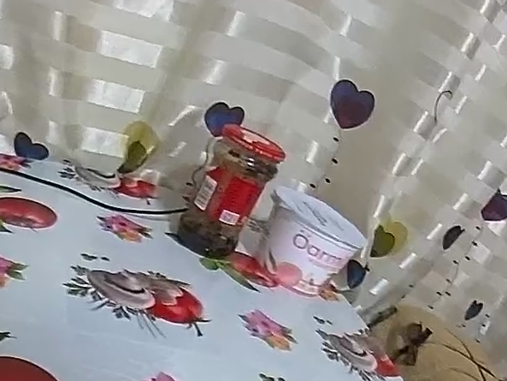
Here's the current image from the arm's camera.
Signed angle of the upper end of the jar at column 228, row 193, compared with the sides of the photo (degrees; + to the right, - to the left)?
25
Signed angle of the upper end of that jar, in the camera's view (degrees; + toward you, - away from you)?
17
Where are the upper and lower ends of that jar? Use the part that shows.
column 256, row 133 and column 199, row 254
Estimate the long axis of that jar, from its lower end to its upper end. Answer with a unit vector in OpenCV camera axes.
(0.43, -0.87, -0.26)
